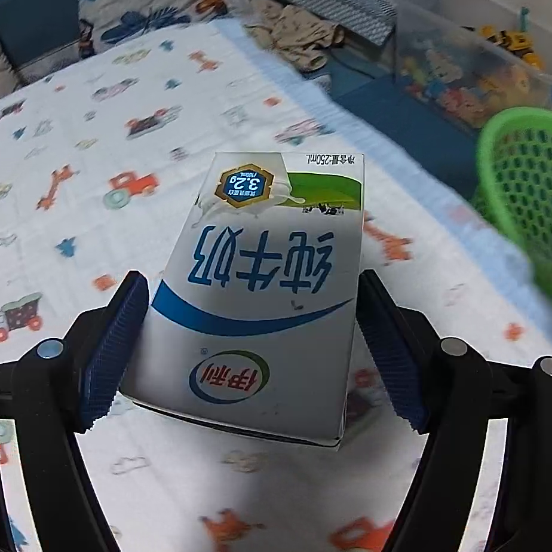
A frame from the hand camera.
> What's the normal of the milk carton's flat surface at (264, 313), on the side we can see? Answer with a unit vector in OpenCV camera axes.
x=-0.12, y=-0.52, z=-0.84
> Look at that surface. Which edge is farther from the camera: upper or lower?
Upper.
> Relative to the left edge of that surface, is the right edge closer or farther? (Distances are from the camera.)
Closer.
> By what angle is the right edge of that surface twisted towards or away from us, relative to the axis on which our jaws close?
11° towards.
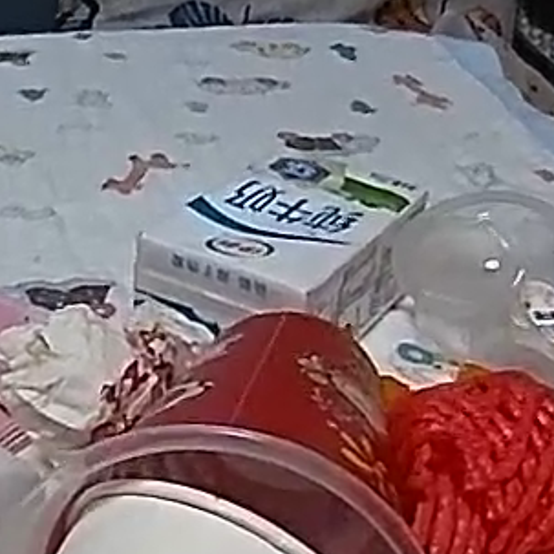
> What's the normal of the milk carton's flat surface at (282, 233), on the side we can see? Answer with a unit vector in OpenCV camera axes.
x=0.09, y=-0.89, z=-0.45
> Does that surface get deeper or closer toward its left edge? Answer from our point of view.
Closer.
